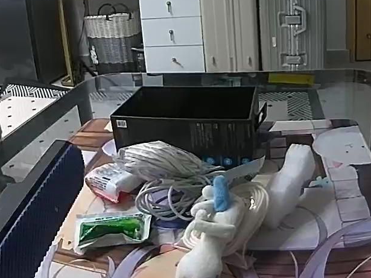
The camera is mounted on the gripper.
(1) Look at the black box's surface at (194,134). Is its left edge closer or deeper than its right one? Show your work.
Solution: Normal (right, down, forward): x=-0.22, y=0.40, z=-0.89
Result: Deeper
